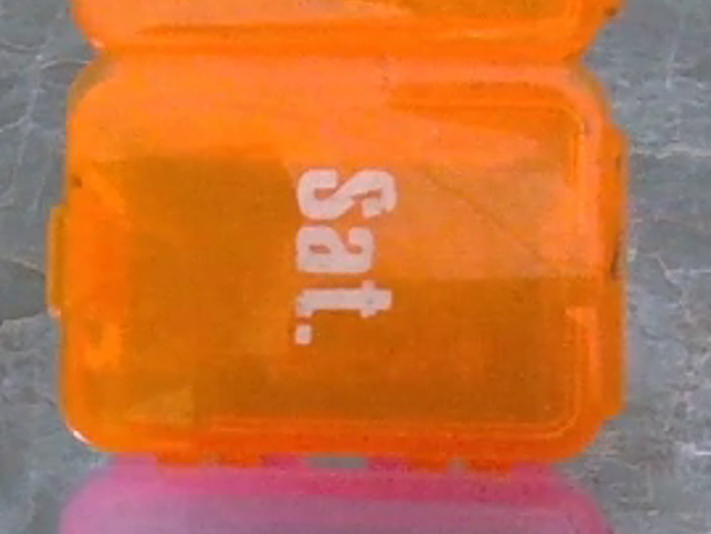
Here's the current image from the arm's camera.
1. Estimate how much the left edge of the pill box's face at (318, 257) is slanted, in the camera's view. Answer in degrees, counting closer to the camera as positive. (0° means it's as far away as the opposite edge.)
-6
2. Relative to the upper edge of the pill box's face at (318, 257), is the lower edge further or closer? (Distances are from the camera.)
closer
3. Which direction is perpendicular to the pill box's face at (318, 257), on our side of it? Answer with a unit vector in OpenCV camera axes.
x=-0.06, y=-0.16, z=-0.99
